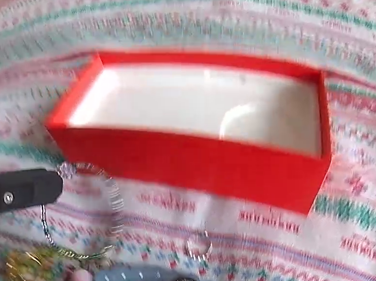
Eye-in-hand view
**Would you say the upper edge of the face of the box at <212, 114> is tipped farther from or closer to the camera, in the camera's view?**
Farther from the camera

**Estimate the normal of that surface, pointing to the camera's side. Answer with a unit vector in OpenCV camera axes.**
(-0.10, -0.61, -0.79)

